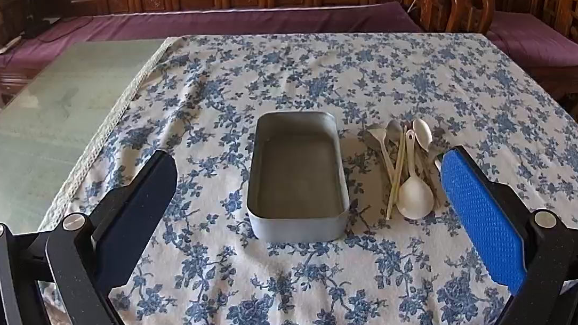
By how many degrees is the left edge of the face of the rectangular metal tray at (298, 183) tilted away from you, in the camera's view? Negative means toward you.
1

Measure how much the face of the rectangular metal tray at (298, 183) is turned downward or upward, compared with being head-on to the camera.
41° upward.

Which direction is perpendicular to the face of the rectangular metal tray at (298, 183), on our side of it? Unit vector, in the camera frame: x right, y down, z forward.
(-0.03, -0.70, -0.72)

